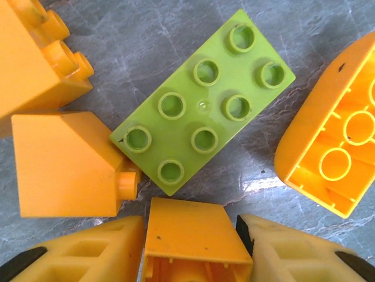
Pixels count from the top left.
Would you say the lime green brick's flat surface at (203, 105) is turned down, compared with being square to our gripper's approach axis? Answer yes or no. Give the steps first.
Normal (right, down, forward): x=0.09, y=0.17, z=-0.98
Fingers: x=0.00, y=-0.43, z=0.90
Result: no
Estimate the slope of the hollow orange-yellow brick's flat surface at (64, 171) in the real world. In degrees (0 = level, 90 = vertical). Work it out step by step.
Normal (right, down, forward): x=0.14, y=0.15, z=-0.98
Up: x=0.10, y=0.16, z=-0.98
Result: 3°
